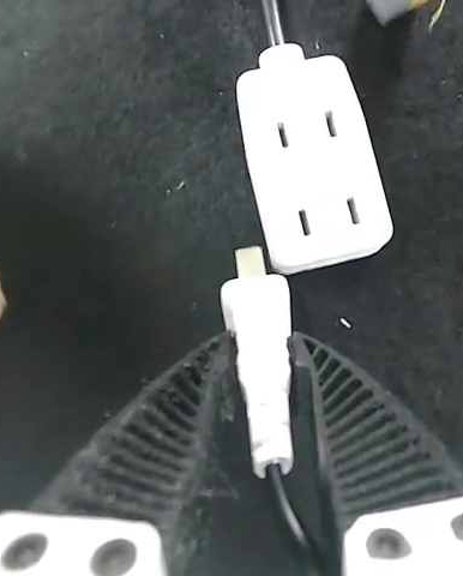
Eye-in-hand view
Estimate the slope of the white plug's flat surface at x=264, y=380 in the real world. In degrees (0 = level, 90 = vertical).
24 deg
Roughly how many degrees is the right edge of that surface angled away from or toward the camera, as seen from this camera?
away from the camera by 8 deg
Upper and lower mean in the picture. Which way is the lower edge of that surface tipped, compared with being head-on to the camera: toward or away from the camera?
toward the camera
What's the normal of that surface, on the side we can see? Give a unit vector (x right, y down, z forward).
[0.08, -0.42, -0.90]
